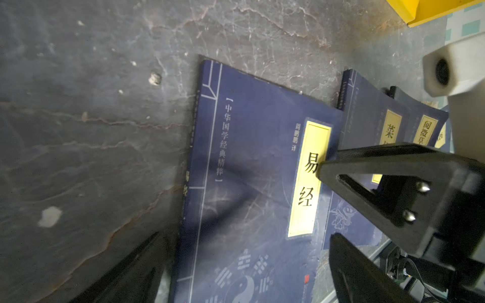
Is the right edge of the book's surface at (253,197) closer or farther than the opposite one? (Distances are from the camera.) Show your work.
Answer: Normal (right, down, forward): x=0.50, y=0.12, z=-0.86
Result: farther
